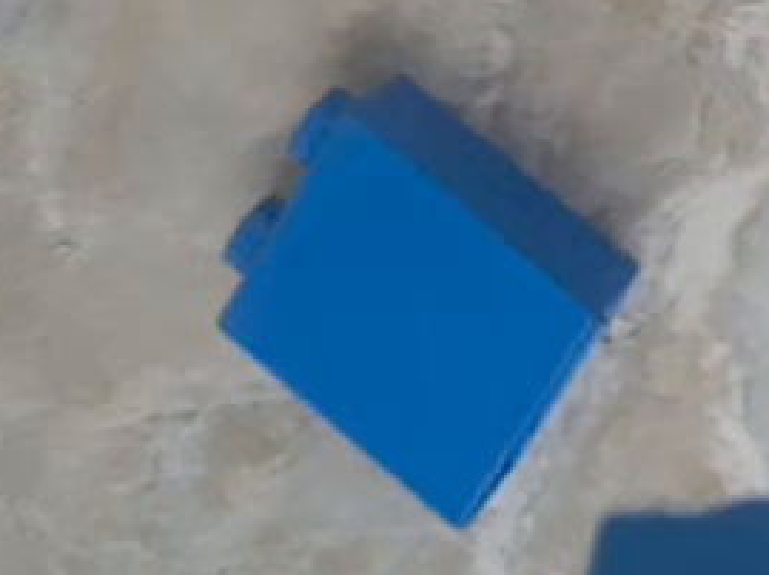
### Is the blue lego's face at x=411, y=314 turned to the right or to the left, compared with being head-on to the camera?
Left.

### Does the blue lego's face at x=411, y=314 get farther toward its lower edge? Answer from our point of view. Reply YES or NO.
YES

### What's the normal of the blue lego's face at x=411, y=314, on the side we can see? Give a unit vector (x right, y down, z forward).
[-0.42, 0.33, -0.84]

